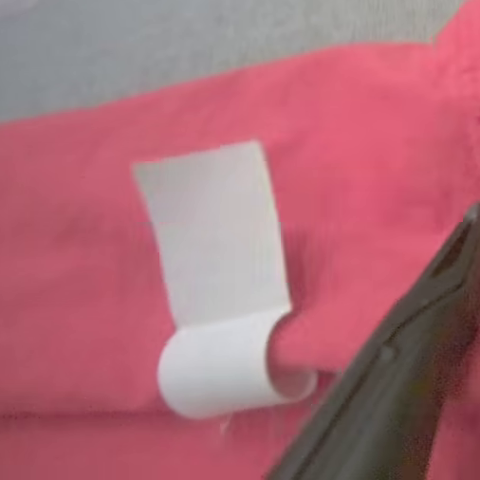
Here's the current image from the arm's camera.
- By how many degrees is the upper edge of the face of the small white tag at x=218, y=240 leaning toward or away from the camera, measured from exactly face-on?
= 11 degrees toward the camera.
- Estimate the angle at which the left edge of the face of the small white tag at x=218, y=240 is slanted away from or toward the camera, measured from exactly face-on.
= 31 degrees away from the camera.
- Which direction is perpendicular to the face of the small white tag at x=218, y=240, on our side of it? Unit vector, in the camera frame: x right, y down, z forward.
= [-0.48, 0.16, -0.86]
